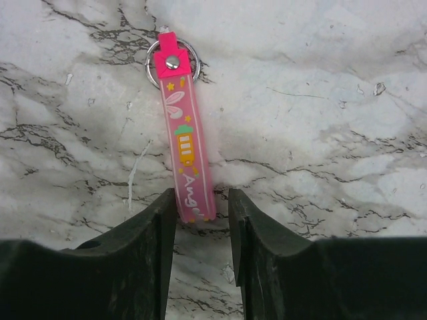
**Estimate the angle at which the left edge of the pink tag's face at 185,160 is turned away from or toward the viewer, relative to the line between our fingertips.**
away from the viewer by 6°

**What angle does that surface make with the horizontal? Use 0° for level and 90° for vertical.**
9°

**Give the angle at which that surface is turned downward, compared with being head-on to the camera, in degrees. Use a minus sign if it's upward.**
4

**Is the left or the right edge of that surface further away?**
the left edge

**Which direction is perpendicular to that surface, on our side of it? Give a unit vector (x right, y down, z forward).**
x=-0.09, y=0.06, z=-0.99

